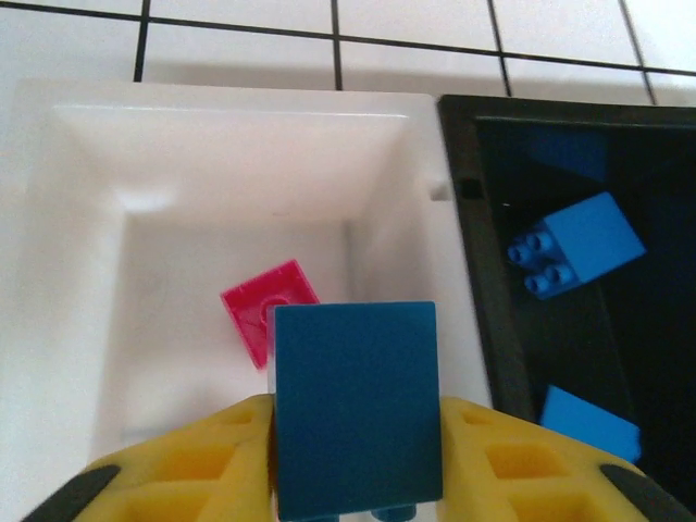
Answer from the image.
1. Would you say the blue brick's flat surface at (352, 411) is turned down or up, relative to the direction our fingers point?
Up
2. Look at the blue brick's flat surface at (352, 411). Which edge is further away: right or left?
Right
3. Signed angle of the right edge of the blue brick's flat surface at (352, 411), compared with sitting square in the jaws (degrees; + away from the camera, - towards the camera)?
8
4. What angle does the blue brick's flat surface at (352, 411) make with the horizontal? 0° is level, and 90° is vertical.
8°
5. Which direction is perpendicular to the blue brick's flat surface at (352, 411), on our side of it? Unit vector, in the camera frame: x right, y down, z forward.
[0.14, -0.20, -0.97]
